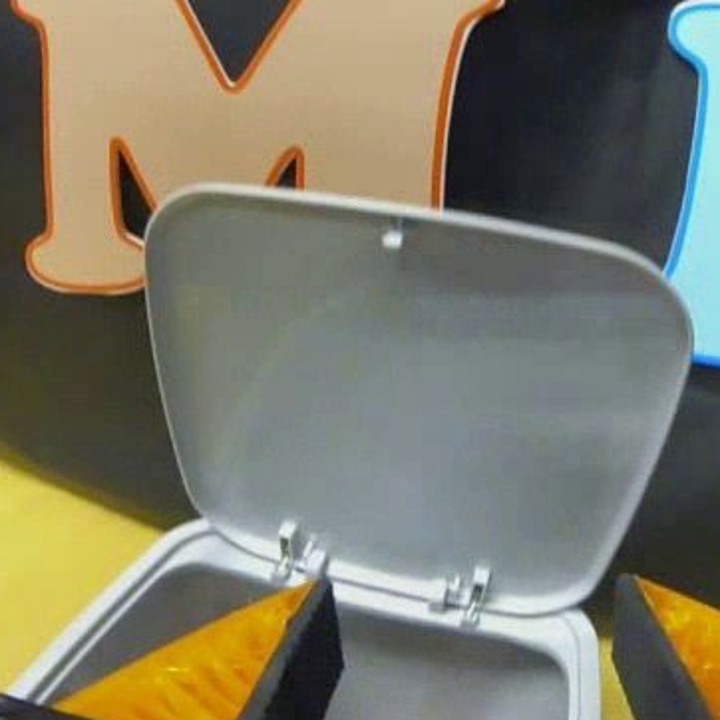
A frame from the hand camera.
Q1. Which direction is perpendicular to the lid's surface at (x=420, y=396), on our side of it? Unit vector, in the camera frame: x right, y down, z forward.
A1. [-0.33, 0.42, -0.85]

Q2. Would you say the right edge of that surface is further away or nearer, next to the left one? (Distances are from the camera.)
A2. nearer

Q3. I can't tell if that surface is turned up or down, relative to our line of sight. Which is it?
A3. down

